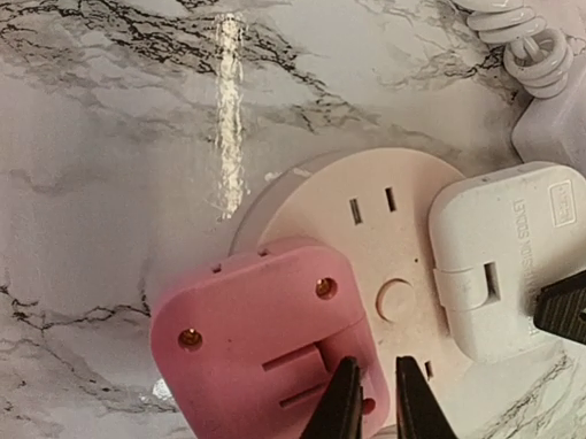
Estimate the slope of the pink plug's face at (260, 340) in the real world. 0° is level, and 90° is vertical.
2°.
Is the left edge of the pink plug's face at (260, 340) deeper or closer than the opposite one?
Closer.
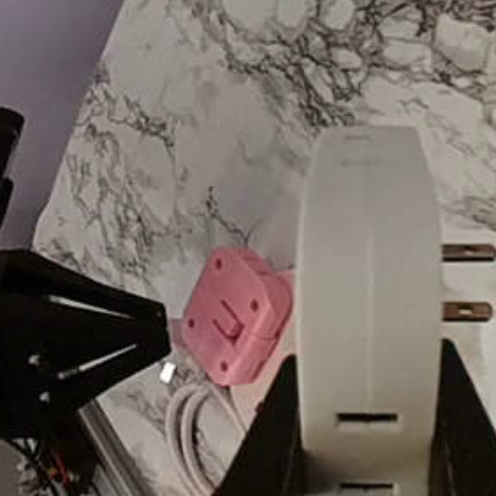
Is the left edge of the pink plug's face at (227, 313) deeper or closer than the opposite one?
Deeper.
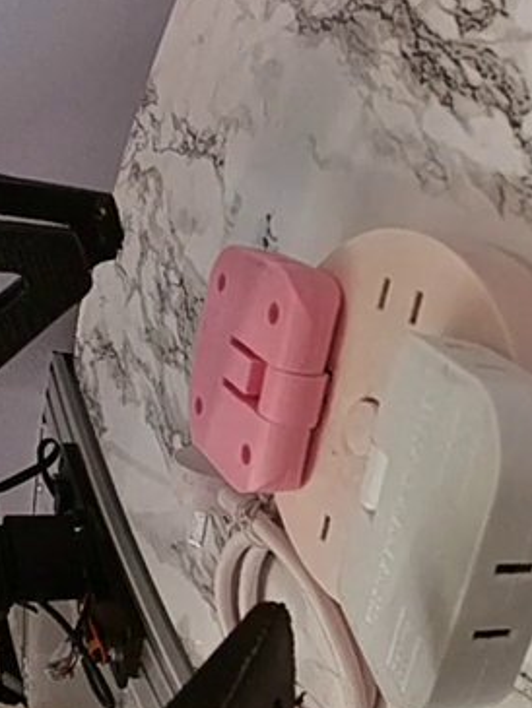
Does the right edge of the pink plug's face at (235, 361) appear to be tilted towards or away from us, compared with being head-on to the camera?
Towards us.
